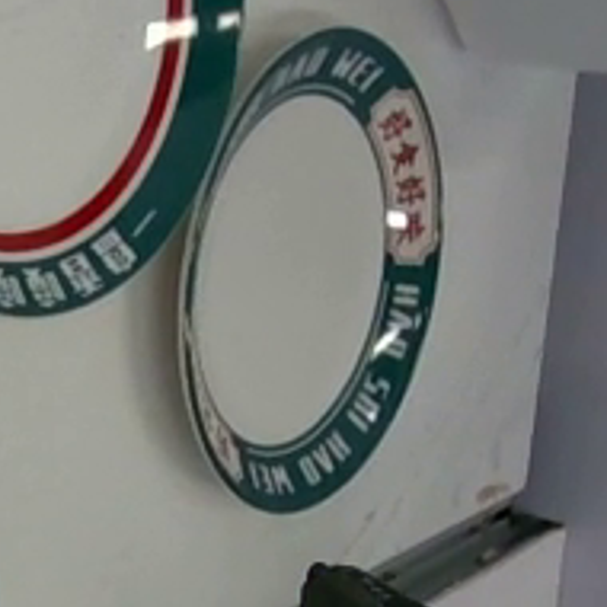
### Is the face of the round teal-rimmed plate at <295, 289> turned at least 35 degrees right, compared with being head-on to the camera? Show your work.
Normal (right, down, forward): (0.83, 0.11, -0.54)
Result: Yes.

